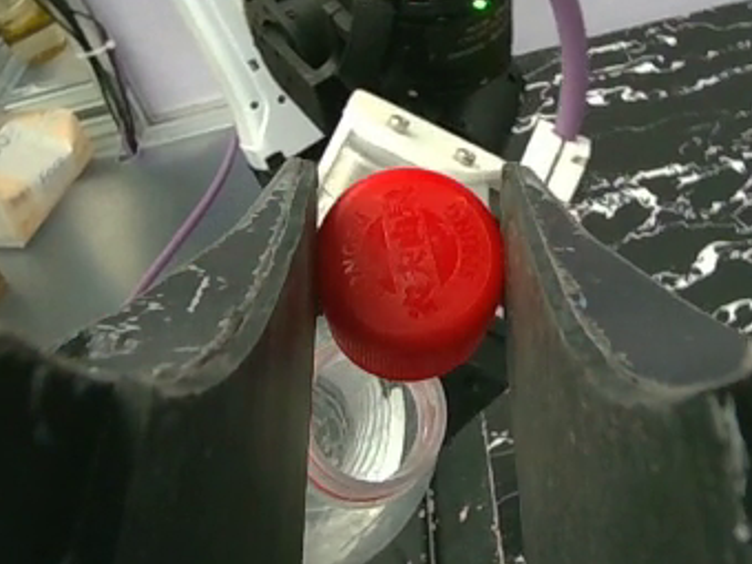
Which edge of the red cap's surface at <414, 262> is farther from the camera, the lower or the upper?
upper
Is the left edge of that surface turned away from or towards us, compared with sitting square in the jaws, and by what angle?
towards by 3°
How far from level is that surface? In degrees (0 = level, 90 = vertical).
32°
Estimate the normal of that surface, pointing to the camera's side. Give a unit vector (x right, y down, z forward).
[-0.02, -0.23, -0.97]
